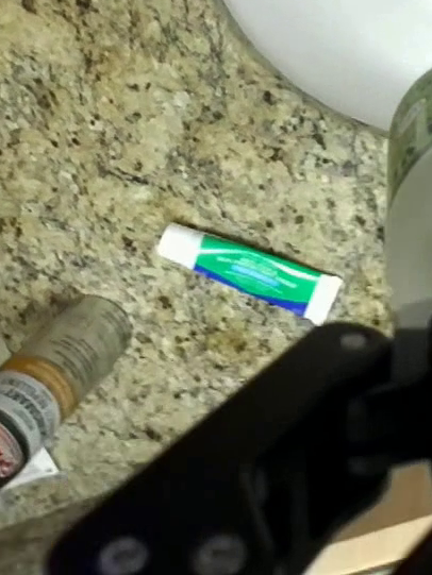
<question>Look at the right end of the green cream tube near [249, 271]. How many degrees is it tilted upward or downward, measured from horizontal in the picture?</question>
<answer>22° down</answer>
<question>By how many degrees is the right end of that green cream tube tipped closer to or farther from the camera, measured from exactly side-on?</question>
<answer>3° farther</answer>
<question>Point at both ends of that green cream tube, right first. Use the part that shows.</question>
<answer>[333, 304] and [161, 236]</answer>
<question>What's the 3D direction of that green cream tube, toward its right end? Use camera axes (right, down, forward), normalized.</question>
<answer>x=0.93, y=0.38, z=0.02</answer>
